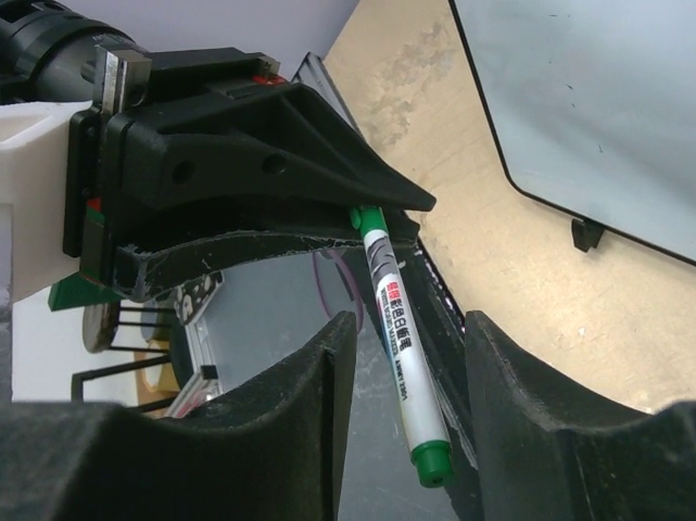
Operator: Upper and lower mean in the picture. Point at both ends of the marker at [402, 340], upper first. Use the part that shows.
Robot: [367, 205] and [439, 486]
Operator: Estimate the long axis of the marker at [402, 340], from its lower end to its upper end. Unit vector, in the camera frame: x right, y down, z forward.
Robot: (-0.09, -0.59, 0.80)
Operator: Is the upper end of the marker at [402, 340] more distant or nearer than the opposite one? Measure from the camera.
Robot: More distant
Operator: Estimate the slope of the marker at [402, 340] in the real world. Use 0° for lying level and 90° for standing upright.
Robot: 20°
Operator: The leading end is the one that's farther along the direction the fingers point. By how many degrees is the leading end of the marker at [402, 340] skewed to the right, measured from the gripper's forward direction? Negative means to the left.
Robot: -12
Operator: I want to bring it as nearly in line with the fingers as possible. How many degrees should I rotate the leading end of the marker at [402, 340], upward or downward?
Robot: Turn it upward by 14°
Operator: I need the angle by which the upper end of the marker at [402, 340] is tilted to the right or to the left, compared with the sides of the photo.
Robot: To the left by 14°
